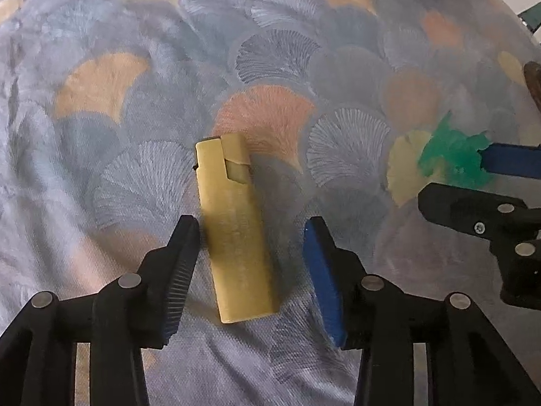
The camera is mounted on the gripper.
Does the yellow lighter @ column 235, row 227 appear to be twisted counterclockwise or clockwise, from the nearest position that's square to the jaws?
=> CCW
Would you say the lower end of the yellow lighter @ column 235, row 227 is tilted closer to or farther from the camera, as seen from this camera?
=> Closer
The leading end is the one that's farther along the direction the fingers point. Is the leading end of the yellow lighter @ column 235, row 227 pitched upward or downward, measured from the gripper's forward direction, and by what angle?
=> 52° up
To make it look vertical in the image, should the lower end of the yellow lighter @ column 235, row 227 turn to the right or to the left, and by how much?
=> Turn it 11° left
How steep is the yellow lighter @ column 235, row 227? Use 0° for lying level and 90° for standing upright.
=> 1°
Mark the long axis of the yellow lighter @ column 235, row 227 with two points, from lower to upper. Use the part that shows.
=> column 255, row 319 and column 217, row 134
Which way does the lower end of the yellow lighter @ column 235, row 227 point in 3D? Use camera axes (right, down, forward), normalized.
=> [0.22, 0.96, -0.18]
